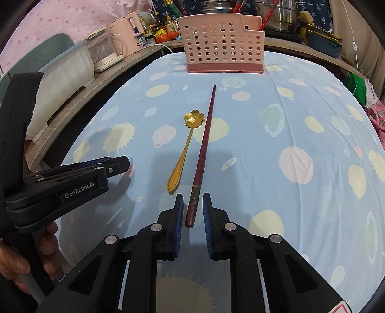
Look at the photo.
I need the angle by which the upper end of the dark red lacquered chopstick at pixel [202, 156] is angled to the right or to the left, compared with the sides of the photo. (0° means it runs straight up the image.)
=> 10° right
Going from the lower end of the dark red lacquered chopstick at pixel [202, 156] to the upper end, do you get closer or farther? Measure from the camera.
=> farther
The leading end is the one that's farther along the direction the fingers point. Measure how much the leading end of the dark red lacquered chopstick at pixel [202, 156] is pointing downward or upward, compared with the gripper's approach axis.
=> 42° up
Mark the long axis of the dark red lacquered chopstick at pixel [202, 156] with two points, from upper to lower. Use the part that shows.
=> [214, 85] and [188, 227]
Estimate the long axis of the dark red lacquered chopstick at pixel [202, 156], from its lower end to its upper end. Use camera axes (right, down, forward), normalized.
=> x=0.18, y=-0.80, z=0.57
